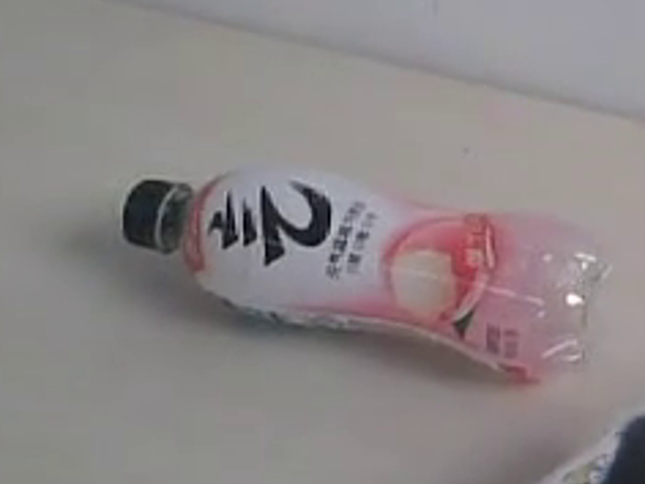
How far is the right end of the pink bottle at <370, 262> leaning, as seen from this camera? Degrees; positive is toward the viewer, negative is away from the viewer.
22

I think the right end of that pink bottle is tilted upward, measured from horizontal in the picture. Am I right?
No.

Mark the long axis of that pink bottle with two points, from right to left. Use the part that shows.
<598, 309> and <122, 211>

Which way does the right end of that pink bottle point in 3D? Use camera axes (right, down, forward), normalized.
(0.90, 0.20, -0.39)

